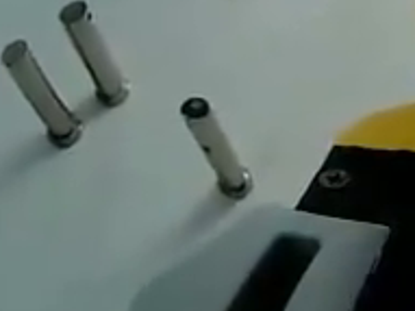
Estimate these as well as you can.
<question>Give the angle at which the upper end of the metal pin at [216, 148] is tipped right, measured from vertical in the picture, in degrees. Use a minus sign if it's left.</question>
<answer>-29</answer>
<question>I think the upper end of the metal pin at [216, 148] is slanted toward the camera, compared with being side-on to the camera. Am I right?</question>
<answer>Yes.</answer>
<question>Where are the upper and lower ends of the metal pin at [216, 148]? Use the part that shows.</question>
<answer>[190, 99] and [245, 196]</answer>
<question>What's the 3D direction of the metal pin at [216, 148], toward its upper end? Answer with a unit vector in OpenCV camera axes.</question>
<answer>x=-0.29, y=-0.53, z=-0.80</answer>
